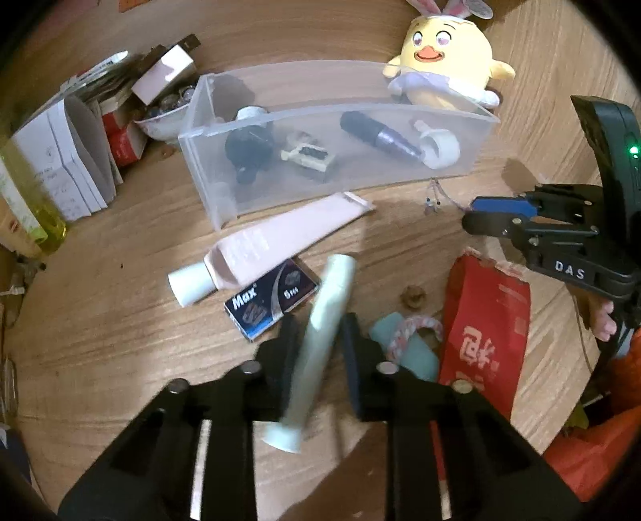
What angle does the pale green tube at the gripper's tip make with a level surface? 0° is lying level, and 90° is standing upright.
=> 5°
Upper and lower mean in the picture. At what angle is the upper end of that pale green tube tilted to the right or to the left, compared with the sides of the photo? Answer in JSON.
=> {"direction": "right", "degrees": 17}
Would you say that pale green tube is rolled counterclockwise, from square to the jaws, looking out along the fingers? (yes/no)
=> no
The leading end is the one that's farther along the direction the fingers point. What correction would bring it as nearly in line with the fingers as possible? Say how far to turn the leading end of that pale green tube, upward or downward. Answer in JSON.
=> {"turn": "down", "degrees": 46}
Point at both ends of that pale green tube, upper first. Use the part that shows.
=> (344,254) and (285,451)
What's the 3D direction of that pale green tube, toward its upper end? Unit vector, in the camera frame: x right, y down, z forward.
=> [0.27, -0.85, 0.46]
